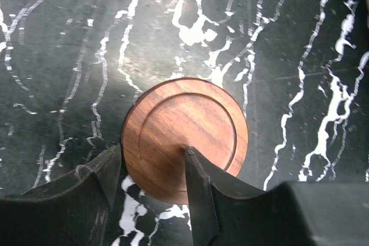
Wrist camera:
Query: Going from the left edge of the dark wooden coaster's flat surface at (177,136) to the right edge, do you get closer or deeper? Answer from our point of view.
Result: deeper
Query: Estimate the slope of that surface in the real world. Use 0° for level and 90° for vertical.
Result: 1°
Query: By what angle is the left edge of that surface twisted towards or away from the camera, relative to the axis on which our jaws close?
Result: 8° towards
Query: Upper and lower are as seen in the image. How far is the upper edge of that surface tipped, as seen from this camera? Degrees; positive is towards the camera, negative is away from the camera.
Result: 10
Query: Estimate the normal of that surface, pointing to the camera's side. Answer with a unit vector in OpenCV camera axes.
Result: (0.24, 0.12, -0.96)
